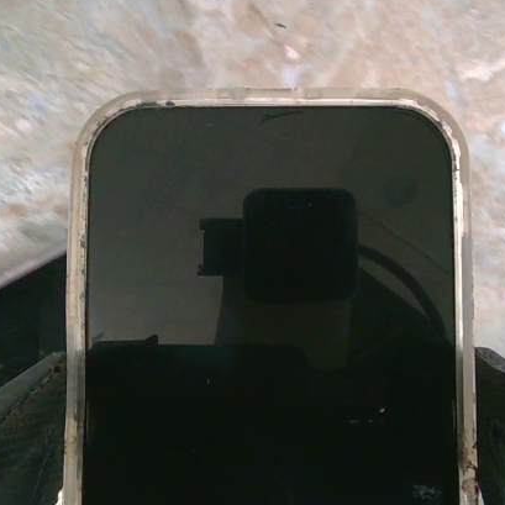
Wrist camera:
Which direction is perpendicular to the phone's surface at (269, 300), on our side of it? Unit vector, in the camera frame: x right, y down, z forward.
x=-0.05, y=-0.02, z=-1.00

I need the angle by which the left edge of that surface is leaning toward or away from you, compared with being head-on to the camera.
Away by 1 deg.

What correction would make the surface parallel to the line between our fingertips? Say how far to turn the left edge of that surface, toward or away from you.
Turn it toward me by 1 deg.

